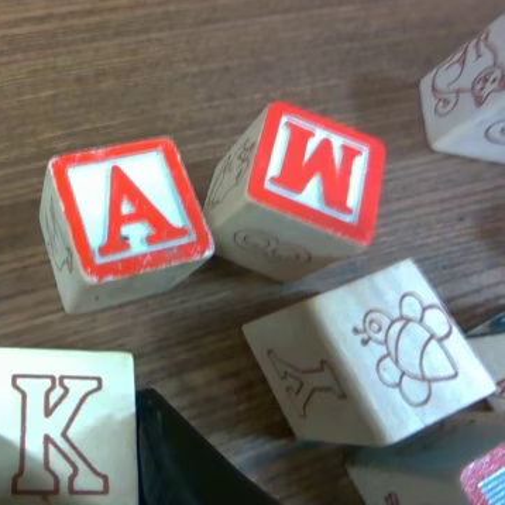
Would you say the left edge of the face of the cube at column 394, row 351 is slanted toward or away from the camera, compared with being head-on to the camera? toward
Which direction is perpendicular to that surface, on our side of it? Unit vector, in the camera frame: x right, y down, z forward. [0.48, -0.31, -0.82]
